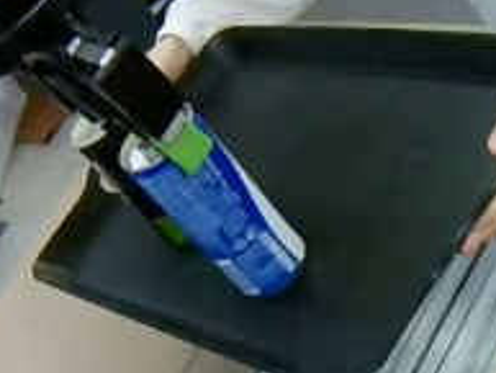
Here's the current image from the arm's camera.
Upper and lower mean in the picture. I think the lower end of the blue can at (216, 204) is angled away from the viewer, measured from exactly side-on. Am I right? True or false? true
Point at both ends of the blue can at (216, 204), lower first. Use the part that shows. (290, 283) and (142, 123)
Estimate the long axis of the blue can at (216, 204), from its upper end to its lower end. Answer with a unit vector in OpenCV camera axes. x=0.51, y=0.58, z=0.63
